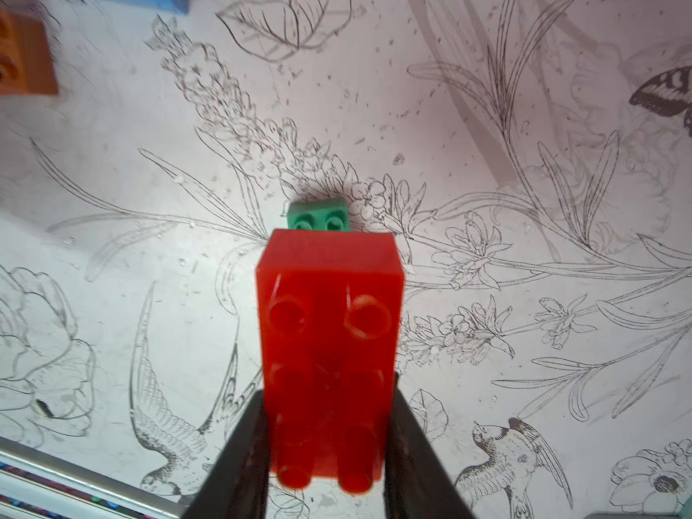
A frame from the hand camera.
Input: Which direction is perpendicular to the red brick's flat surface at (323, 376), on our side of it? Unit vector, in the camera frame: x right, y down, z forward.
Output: x=0.03, y=0.40, z=-0.91
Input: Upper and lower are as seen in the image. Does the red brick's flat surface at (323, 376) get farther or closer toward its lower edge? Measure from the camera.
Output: farther
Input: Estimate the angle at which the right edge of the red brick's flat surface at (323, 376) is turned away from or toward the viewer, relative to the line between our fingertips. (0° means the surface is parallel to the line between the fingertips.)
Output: 1 degree toward
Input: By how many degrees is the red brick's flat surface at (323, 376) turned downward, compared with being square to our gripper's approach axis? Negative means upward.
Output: -9
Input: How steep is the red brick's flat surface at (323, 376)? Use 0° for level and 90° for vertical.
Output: 3 degrees
